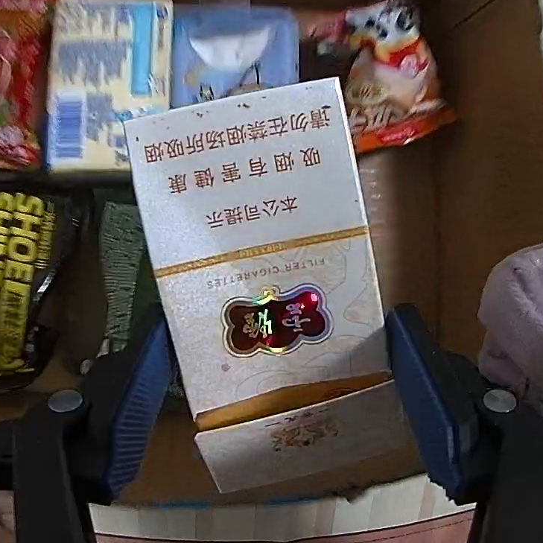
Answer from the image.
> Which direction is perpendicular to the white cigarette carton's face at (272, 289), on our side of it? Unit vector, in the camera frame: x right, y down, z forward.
x=0.08, y=0.20, z=-0.98
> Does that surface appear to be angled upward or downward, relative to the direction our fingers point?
Up
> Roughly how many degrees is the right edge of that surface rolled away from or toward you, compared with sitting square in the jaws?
4° away
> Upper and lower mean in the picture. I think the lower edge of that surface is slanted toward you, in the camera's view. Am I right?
No
